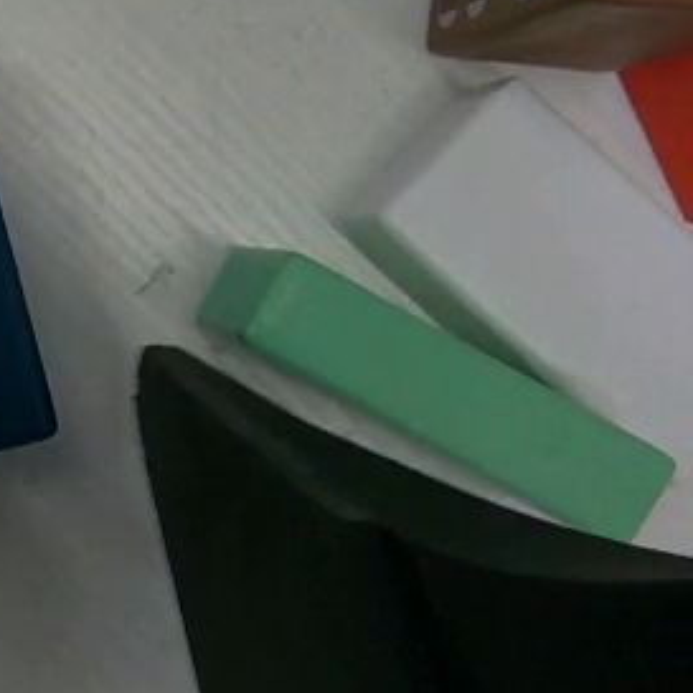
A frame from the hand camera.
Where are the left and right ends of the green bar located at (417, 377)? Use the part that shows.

(223, 269) and (653, 507)

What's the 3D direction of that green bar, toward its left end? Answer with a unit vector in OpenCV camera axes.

x=-0.80, y=-0.47, z=-0.37

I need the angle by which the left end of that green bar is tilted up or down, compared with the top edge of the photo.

up by 29 deg

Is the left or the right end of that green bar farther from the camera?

the right end

